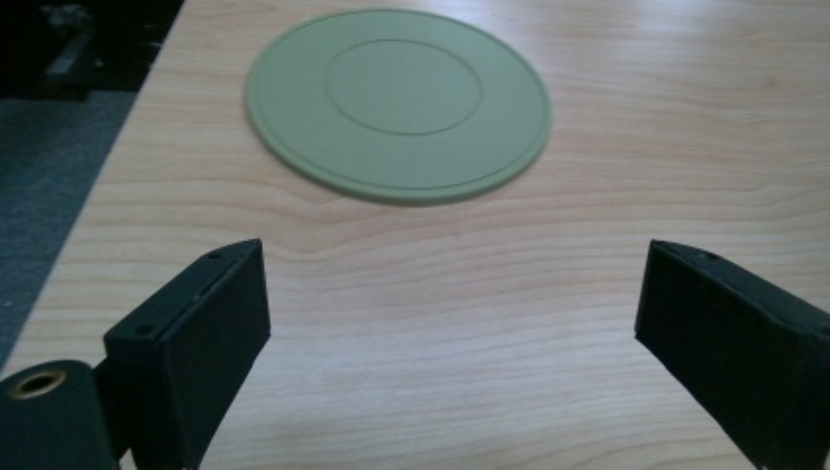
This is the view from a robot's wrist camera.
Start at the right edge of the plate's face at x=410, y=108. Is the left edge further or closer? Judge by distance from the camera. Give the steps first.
Normal (right, down, forward): x=0.10, y=-0.58, z=-0.81
Result: Closer

